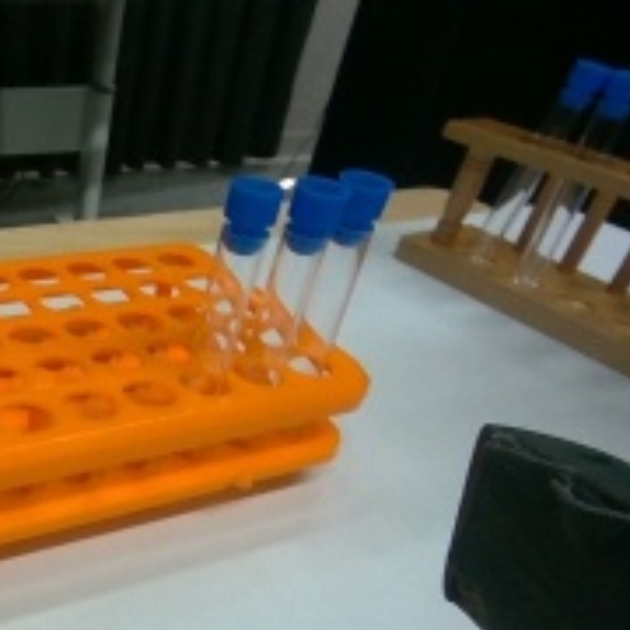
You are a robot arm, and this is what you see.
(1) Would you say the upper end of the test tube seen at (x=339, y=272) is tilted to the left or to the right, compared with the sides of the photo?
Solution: to the right
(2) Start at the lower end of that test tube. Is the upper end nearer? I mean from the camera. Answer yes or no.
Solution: yes
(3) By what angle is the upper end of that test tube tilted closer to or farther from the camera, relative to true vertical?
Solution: 0 deg
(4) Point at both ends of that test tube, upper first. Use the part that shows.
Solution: (x=377, y=172) and (x=304, y=364)
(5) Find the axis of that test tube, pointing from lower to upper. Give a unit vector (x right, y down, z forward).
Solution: [0.28, -0.86, -0.42]
